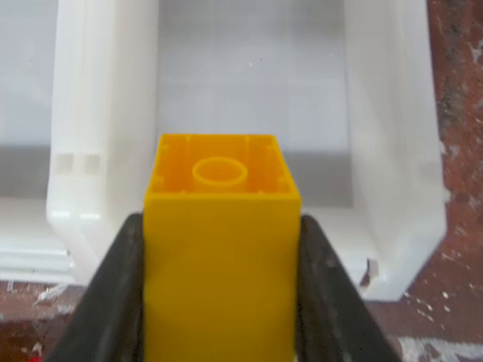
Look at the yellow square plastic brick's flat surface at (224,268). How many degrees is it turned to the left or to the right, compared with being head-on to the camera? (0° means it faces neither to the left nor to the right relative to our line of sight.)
2° right

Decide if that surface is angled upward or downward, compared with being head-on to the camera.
down

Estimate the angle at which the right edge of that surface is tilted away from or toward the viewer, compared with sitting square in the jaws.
0°

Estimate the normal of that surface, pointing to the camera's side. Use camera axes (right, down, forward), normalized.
(0.07, 0.40, -0.91)

